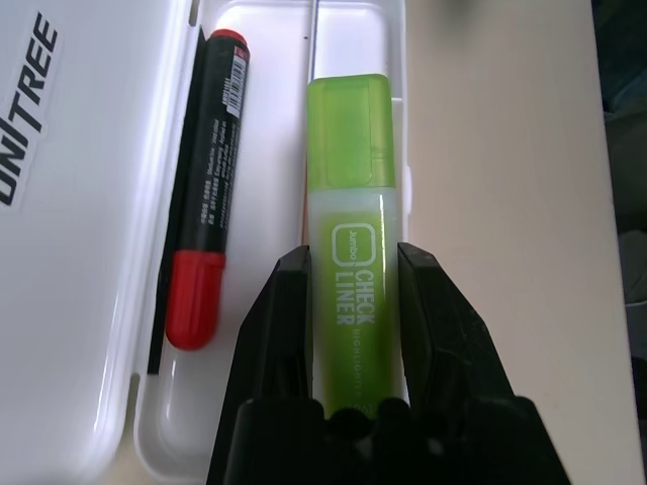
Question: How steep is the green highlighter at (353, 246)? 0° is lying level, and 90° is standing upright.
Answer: 9°

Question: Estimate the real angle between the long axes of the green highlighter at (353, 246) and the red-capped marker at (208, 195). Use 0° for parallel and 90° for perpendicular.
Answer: 9°

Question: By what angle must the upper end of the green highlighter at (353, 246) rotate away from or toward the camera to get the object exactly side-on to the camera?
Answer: turn it 7° toward the camera

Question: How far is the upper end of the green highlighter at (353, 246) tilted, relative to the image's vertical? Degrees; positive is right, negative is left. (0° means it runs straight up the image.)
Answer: -2

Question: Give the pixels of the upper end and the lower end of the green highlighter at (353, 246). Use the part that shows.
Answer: (346, 76) and (360, 417)

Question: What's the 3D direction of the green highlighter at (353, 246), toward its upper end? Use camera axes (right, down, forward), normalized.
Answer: (-0.03, -0.99, 0.11)

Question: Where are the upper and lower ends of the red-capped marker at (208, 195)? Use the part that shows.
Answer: (230, 30) and (188, 350)

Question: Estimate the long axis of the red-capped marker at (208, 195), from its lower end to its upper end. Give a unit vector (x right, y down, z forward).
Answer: (0.05, -0.97, 0.24)

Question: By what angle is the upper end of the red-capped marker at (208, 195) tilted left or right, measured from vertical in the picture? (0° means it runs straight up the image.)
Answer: 8° right

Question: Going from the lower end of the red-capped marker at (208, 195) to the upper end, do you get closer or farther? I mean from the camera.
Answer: farther

